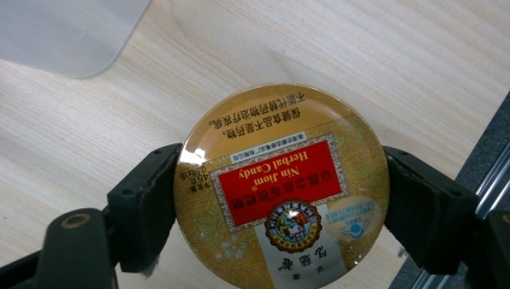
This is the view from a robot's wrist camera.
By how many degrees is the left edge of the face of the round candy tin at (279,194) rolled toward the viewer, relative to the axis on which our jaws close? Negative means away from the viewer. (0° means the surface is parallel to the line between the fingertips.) 1
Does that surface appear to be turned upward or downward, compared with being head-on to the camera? down
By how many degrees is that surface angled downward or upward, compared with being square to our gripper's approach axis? up by 13°
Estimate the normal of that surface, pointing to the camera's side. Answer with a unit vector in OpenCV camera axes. [0.02, 0.08, -1.00]
